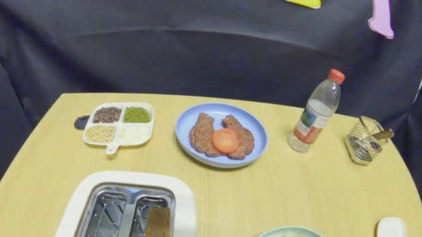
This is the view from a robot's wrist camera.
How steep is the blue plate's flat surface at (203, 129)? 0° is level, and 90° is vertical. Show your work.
Normal (right, down, forward): [0.12, -0.76, -0.64]
Up: [0.14, -0.81, -0.56]
Result: 6°

